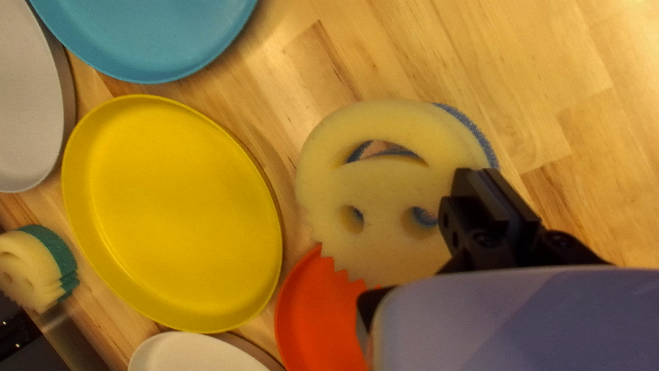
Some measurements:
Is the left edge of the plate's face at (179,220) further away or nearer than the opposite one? Further away.
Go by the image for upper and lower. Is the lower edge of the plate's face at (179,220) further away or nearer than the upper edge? Further away.
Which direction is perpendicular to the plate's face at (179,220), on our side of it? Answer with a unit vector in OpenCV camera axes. [-0.30, 0.30, -0.91]
